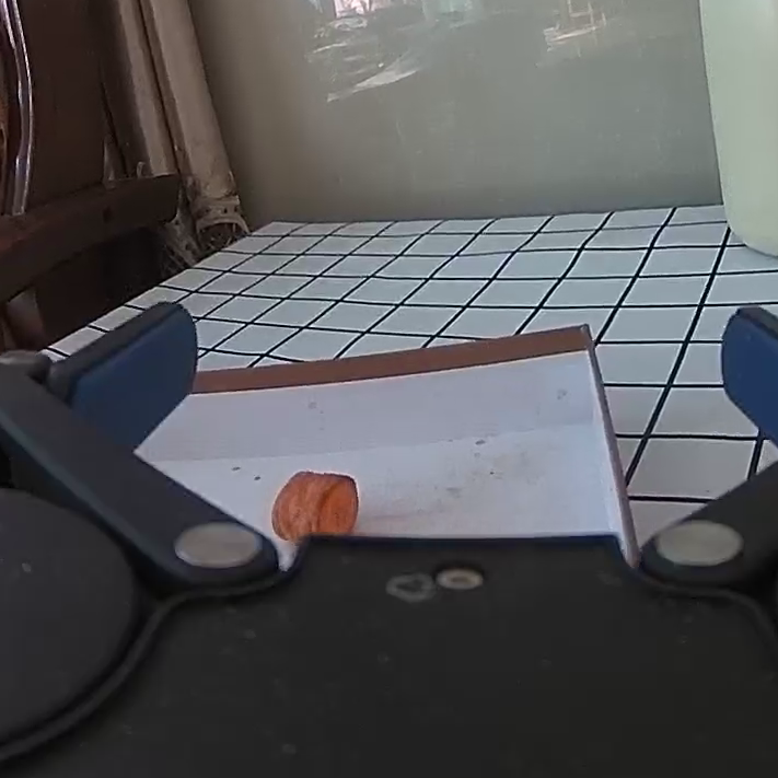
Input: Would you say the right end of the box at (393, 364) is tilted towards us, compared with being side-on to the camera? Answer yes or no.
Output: yes
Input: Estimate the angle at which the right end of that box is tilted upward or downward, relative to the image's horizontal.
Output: 7 degrees upward
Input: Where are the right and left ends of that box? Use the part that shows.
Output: (593, 336) and (193, 383)
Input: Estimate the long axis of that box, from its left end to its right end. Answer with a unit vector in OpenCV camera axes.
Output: x=0.96, y=-0.11, z=-0.26
